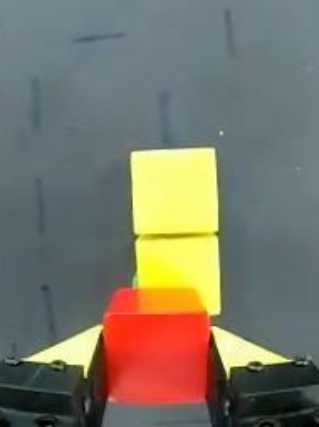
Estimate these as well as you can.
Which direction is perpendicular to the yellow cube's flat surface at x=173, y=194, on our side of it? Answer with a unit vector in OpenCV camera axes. x=-0.04, y=0.06, z=-1.00
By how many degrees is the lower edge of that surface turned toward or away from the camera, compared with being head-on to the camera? 0 degrees
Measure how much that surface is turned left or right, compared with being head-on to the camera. 0 degrees
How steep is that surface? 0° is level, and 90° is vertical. 0 degrees
